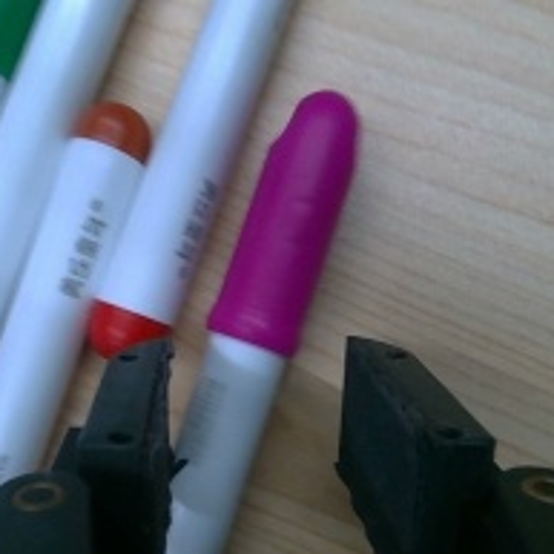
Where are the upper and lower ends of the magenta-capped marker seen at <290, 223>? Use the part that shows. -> <339, 93> and <246, 343>
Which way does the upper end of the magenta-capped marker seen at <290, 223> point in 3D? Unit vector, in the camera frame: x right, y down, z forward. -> [0.34, -0.94, 0.07]
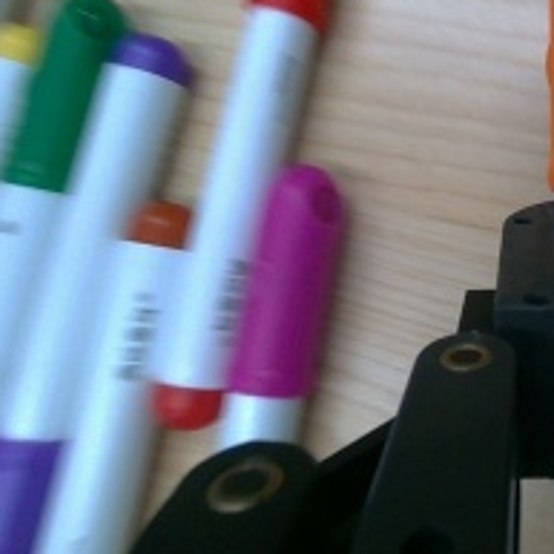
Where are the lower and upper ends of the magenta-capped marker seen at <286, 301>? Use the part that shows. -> <257, 448> and <313, 167>
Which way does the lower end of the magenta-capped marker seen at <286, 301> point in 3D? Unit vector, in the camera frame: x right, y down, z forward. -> [-0.17, 0.99, 0.02]
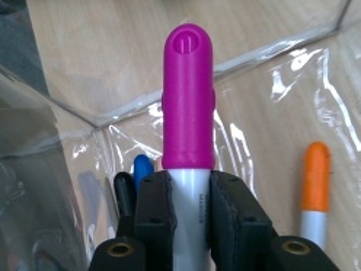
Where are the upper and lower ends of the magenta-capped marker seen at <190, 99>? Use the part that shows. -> <193, 24> and <187, 168>
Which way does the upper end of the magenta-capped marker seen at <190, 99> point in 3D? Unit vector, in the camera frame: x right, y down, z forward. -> [0.04, -0.99, 0.11]
